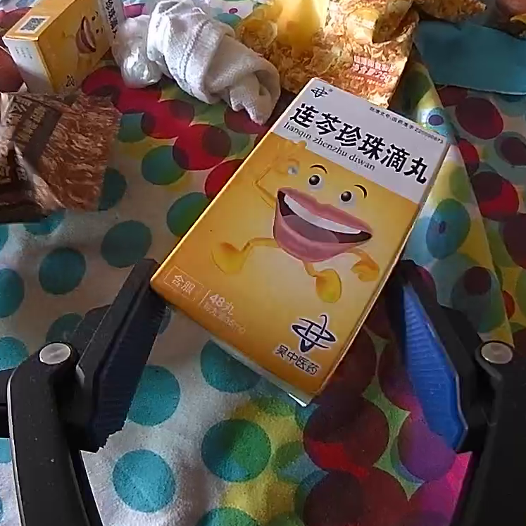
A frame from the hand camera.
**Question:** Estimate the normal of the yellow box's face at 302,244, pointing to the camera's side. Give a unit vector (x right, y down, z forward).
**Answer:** [-0.04, -0.35, -0.94]

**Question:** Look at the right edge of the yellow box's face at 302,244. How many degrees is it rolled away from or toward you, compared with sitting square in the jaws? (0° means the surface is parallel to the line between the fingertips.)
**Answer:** toward me by 1 deg

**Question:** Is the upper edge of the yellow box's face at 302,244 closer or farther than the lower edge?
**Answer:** farther

